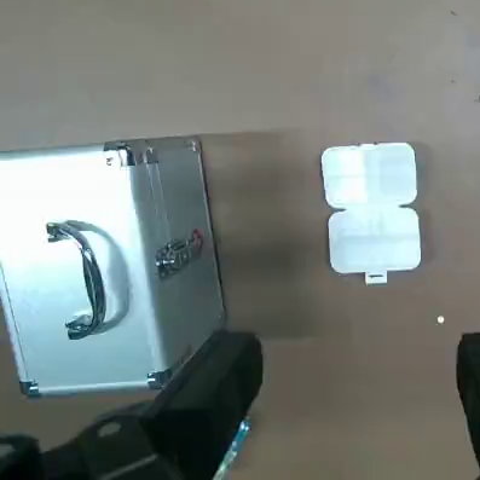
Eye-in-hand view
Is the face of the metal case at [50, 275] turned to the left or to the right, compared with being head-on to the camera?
left
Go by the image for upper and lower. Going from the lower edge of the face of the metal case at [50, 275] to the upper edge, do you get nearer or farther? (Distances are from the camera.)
nearer
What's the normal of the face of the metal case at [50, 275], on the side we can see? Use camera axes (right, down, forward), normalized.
x=-0.28, y=0.24, z=-0.93
